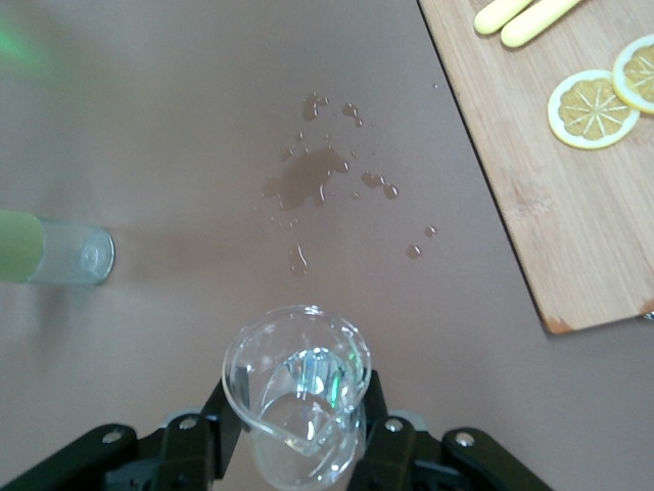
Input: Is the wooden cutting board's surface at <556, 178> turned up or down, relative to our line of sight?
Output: Up.
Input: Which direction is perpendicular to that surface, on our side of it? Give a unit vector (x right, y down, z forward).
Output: (-0.37, -0.11, -0.92)
